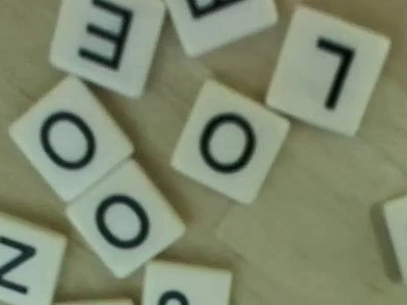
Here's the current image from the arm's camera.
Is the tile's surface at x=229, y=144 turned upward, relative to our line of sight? nope
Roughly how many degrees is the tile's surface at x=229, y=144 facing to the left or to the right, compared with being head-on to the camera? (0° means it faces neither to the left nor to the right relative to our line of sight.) 5° left
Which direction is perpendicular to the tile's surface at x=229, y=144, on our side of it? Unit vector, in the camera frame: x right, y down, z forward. [-0.13, 0.17, -0.98]
